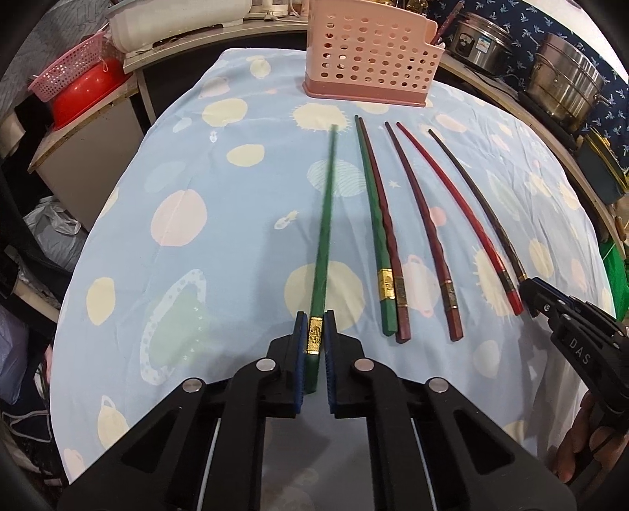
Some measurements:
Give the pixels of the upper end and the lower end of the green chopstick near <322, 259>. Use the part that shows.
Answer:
<334, 125> and <308, 393>
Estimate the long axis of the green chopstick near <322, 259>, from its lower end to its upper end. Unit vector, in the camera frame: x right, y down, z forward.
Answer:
(0.10, -0.85, 0.51)
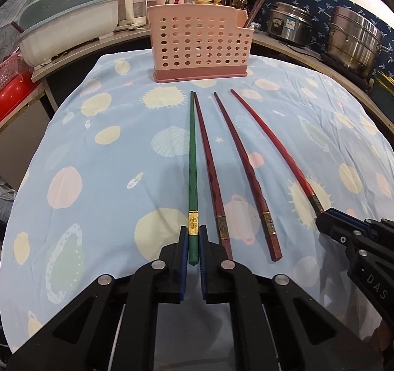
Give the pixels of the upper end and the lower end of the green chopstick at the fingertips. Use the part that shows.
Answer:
<191, 91> and <193, 265>
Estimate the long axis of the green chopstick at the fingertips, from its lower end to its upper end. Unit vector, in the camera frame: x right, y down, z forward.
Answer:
(-0.02, -0.82, 0.56)
